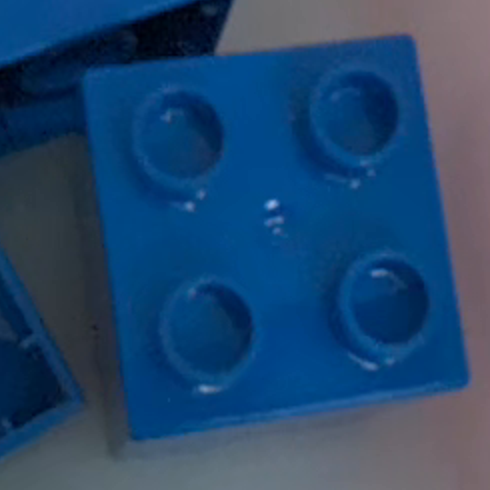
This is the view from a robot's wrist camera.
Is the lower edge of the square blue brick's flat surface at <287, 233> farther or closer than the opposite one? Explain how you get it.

Normal (right, down, forward): x=0.12, y=-0.18, z=-0.97
Result: Closer.

